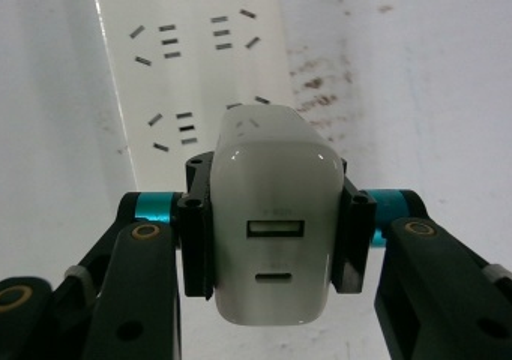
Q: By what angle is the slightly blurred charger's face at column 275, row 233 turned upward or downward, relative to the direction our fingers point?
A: downward by 1 deg
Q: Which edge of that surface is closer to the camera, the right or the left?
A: the left edge
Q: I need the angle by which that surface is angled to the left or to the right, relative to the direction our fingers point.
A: 0 deg
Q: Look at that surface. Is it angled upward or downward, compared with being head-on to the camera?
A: downward
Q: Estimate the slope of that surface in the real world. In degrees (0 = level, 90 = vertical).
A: 12 deg
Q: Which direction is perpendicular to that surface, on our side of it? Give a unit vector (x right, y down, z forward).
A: [0.08, 0.32, -0.94]
